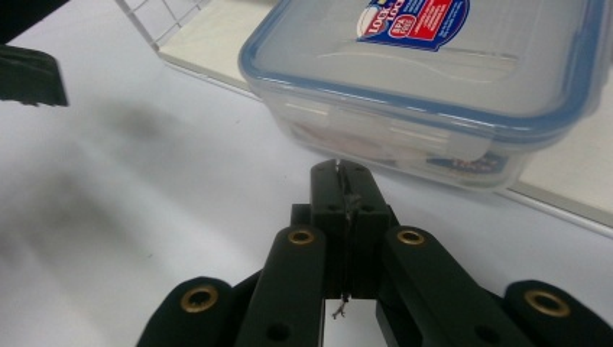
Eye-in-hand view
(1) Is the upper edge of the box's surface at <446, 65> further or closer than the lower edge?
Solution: further
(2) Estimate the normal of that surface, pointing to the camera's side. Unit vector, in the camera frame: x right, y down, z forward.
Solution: (-0.26, -0.49, -0.83)
